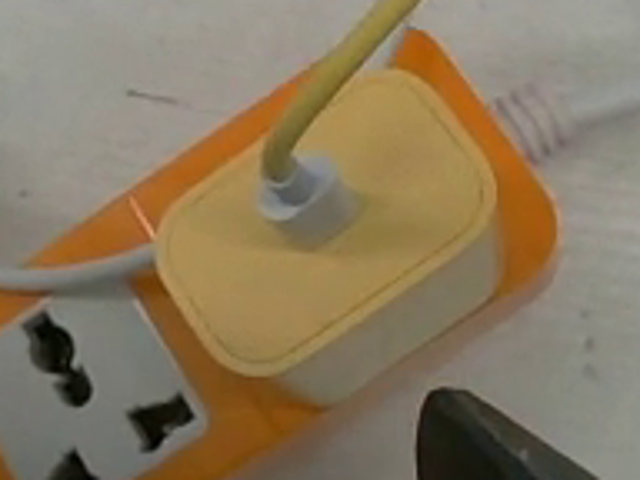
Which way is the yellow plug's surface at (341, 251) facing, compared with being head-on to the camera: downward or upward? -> Up
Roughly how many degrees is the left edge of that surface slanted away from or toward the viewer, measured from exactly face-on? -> Away by 5 deg
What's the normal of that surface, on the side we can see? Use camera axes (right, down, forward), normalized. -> (-0.10, -0.18, -0.98)
